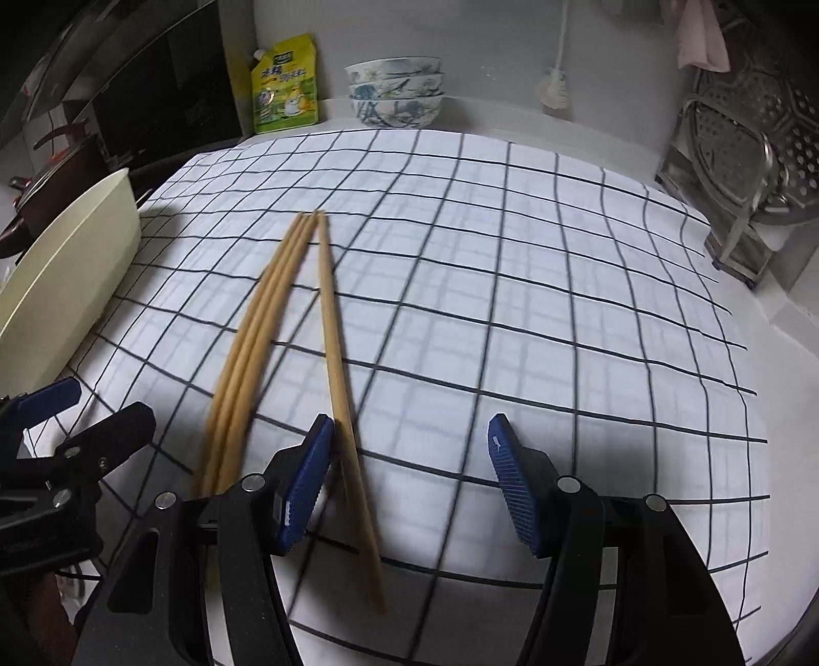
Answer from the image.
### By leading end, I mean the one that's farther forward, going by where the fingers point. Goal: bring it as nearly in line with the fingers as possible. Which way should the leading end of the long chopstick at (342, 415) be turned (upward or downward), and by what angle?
turn it 41 degrees downward

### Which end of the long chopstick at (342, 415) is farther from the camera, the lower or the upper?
the upper end

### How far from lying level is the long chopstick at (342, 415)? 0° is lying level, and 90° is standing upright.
0 degrees

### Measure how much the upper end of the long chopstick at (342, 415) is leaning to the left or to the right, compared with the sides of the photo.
9 degrees to the left

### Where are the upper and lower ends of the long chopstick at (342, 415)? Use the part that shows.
(323, 211) and (385, 612)

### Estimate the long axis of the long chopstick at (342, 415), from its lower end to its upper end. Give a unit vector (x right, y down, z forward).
[-0.23, -0.77, 0.59]

